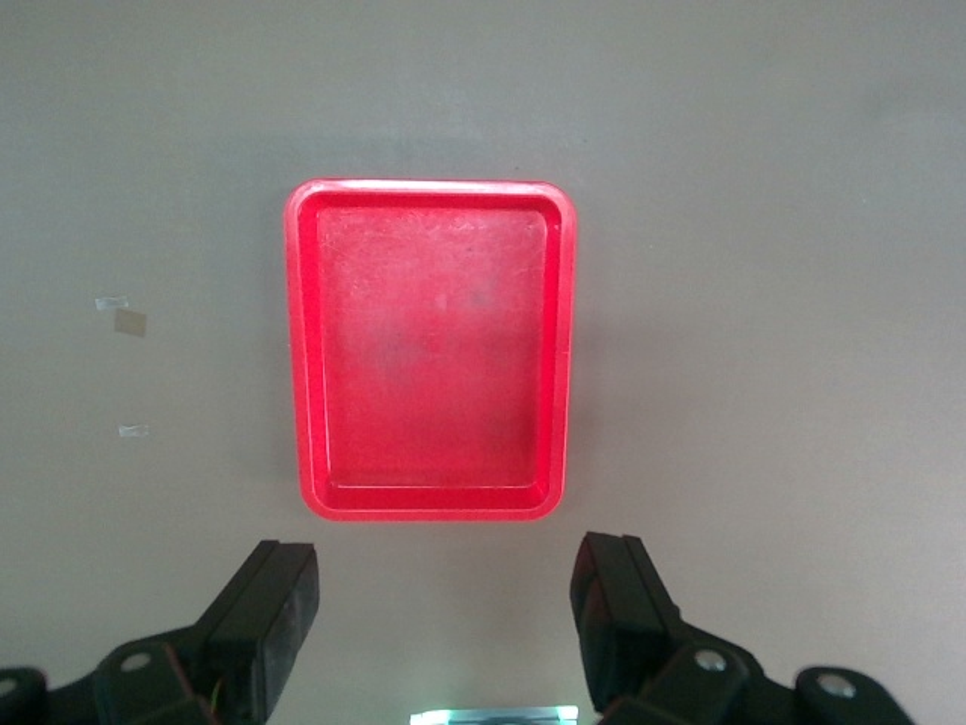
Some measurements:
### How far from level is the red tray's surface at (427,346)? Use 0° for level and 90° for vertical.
0°

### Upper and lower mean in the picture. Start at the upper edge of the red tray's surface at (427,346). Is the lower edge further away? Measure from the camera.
yes

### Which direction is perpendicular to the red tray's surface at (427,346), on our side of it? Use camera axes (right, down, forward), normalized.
x=0.03, y=0.23, z=-0.97

